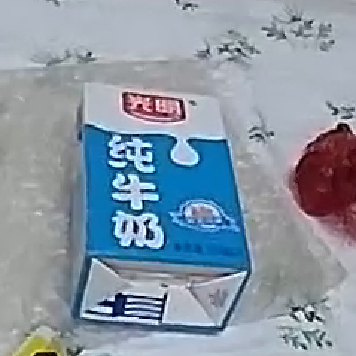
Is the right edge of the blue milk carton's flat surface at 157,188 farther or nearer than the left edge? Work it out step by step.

Normal (right, down, forward): (0.17, -0.75, -0.64)
Result: farther

